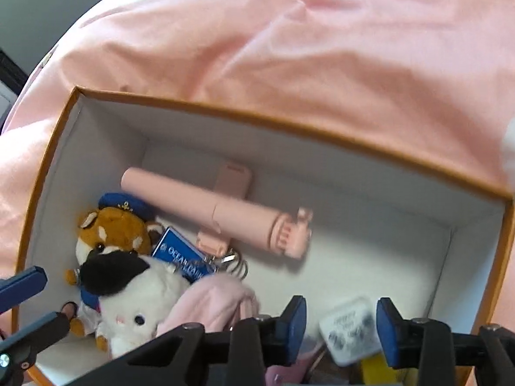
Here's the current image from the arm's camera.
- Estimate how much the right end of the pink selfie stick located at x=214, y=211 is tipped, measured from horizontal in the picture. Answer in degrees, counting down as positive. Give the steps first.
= Ends: right x=308, y=244; left x=122, y=176
Result: 20
